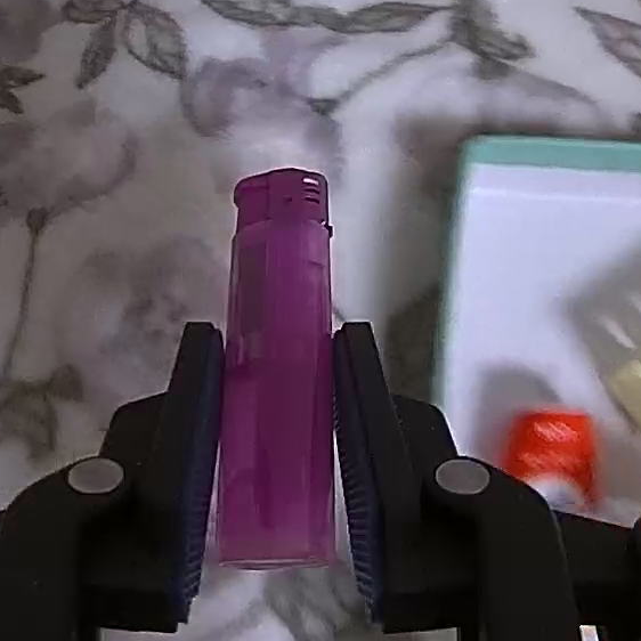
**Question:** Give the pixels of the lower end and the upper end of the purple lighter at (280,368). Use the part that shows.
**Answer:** (272,566) and (287,169)

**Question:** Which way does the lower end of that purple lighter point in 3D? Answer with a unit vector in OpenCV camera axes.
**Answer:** x=-0.01, y=0.96, z=-0.28

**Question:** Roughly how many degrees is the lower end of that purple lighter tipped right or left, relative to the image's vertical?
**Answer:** Left by 2 deg.

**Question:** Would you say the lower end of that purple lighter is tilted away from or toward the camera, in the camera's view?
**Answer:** Toward the camera.

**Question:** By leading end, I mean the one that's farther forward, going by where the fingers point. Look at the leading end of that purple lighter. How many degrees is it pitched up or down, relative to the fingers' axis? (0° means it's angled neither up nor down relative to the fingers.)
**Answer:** Up by 46 deg.

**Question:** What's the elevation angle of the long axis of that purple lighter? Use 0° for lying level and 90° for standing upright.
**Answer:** 3 deg.

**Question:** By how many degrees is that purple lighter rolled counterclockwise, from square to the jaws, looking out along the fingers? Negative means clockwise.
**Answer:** -3

